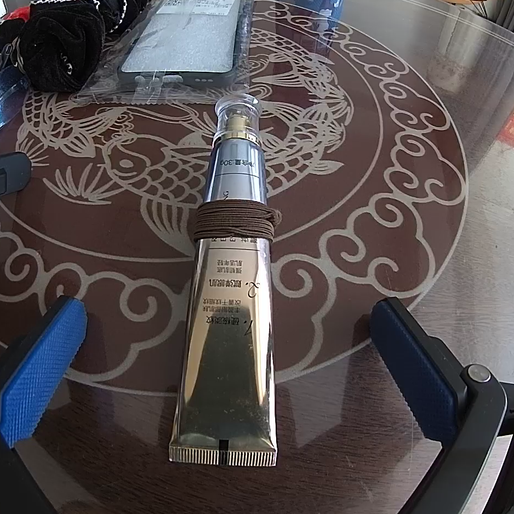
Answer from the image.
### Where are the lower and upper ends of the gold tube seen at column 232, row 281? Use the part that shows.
column 225, row 466 and column 238, row 92

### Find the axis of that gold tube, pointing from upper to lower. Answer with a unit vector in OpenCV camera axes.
[-0.01, 0.96, -0.28]

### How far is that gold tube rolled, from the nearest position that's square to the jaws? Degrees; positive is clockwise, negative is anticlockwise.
3

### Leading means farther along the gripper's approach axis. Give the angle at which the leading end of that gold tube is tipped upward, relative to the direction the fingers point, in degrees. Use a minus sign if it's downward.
50

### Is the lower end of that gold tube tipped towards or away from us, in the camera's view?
Towards us

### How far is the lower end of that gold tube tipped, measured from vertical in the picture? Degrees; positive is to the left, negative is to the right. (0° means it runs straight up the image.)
2

